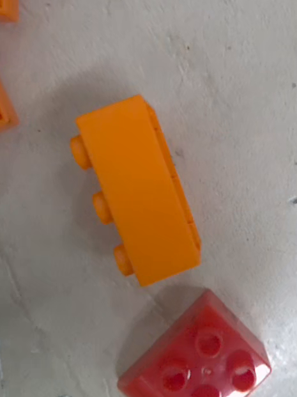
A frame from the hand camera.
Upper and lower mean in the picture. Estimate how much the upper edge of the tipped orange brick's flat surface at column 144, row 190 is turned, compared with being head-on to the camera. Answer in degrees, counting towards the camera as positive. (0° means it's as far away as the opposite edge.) 3
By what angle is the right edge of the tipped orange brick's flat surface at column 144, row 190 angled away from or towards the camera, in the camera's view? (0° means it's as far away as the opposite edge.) 7° towards.
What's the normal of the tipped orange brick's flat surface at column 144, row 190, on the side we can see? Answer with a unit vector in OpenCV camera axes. (-0.12, 0.07, -0.99)
